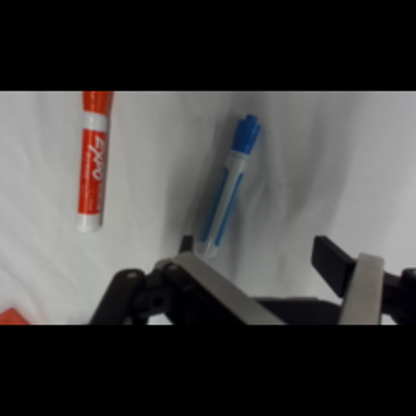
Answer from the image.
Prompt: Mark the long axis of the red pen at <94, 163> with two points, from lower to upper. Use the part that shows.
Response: <89, 231> and <98, 88>

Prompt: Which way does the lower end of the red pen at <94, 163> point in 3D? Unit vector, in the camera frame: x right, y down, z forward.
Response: x=-0.16, y=0.97, z=0.19

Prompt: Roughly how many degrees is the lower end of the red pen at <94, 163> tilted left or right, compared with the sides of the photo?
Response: 3° left.

